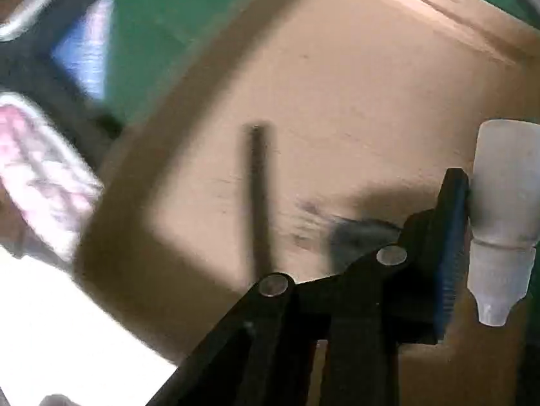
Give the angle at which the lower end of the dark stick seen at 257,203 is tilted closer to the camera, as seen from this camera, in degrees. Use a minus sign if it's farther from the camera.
20
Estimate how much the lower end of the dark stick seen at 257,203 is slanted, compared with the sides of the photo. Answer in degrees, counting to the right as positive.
2
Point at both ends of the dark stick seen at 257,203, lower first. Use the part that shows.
263,281 and 258,124
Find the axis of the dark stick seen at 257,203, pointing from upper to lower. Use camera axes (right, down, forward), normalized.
[0.00, 0.94, -0.34]
